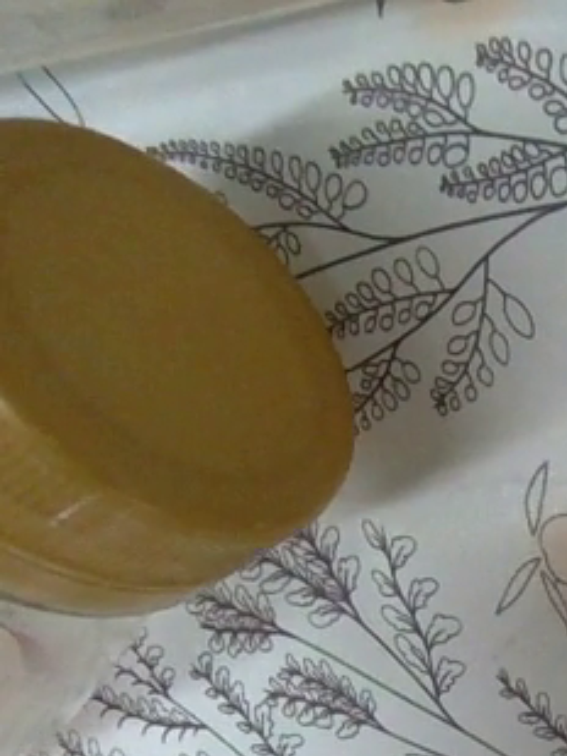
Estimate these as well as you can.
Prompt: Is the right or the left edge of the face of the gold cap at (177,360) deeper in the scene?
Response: Right

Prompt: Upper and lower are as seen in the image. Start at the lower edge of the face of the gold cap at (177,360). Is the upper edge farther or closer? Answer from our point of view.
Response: Farther

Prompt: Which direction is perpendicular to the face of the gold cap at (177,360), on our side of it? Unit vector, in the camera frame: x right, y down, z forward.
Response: (0.67, -0.39, -0.63)

